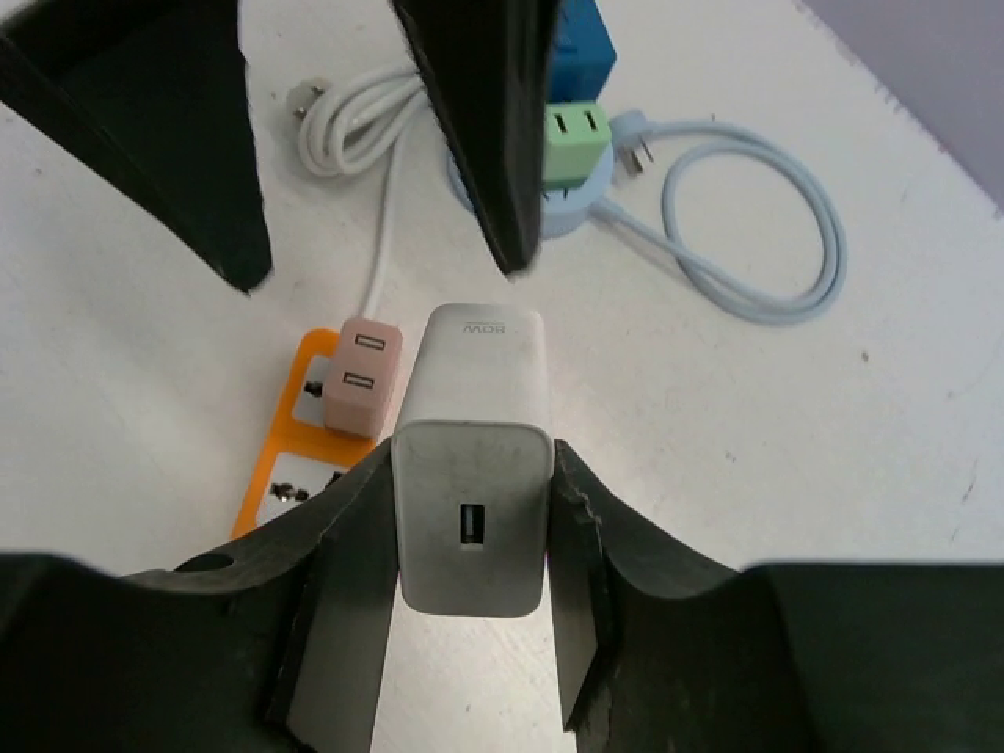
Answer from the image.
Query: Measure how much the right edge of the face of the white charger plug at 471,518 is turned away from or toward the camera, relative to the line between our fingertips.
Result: 0 degrees
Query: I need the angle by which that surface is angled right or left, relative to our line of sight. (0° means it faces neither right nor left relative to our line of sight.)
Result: 3 degrees left
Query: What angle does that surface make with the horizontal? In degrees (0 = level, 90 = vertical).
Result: 46 degrees
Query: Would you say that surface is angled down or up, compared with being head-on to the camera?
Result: down
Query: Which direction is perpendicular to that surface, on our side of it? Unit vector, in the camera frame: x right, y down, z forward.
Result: [0.00, 0.41, -0.91]
